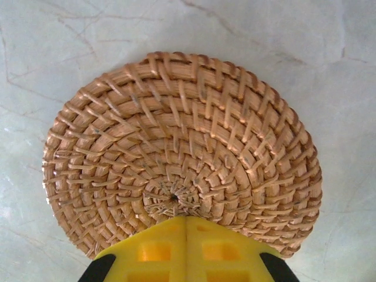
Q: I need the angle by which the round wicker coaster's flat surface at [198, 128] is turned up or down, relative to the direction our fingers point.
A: 4° up
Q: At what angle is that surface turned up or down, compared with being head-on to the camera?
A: 19° down
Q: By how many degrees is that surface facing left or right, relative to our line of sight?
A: 2° left
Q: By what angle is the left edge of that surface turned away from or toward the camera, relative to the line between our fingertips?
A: 5° away
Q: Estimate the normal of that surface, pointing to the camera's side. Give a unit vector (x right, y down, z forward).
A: (-0.08, 0.37, -0.93)
